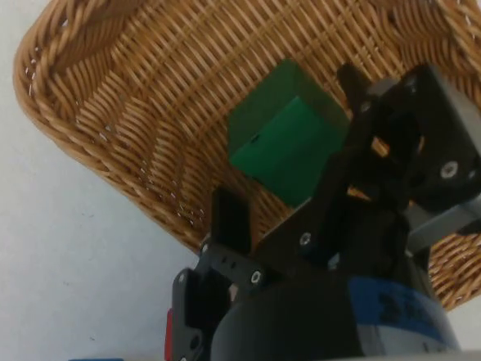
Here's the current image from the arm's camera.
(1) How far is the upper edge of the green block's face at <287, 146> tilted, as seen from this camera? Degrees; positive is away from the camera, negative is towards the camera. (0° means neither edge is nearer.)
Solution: -34
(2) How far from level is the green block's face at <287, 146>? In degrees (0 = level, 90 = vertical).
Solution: 5 degrees
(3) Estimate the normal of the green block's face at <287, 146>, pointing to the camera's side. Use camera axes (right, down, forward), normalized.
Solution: (-0.01, 0.61, -0.80)
